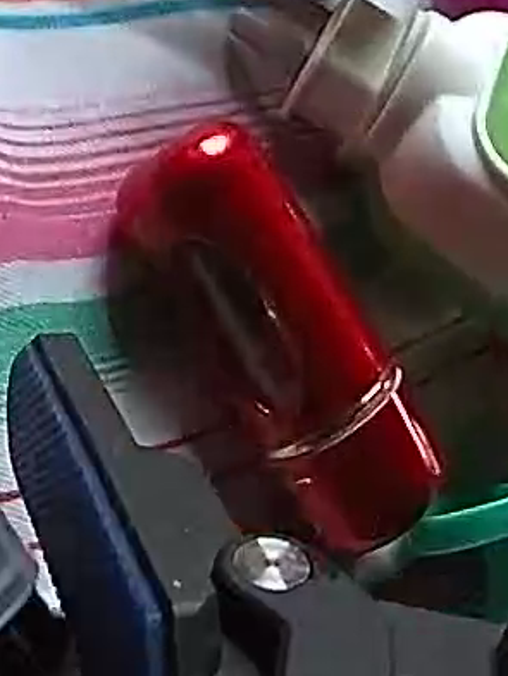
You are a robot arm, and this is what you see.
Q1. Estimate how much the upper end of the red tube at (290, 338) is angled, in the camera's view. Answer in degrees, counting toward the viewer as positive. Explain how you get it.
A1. Ends: upper (167, 147); lower (402, 533)
Axis, lower to upper (right, down, forward): (-0.54, -0.83, -0.15)
Result: 10

